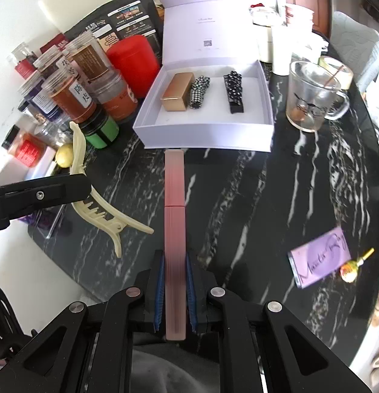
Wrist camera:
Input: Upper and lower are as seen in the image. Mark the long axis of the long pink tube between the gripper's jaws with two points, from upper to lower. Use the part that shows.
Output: (173, 149) and (177, 340)
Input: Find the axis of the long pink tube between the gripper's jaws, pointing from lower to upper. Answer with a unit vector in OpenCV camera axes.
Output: (-0.03, -0.98, 0.19)
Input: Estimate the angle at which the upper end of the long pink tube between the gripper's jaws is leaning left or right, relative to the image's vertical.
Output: 1° left.
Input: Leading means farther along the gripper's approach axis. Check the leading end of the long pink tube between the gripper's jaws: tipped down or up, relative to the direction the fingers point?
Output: Up.
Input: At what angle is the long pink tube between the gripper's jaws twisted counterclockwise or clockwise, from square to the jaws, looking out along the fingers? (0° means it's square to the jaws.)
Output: 2° counterclockwise.
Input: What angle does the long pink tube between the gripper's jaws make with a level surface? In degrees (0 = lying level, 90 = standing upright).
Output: 12°.
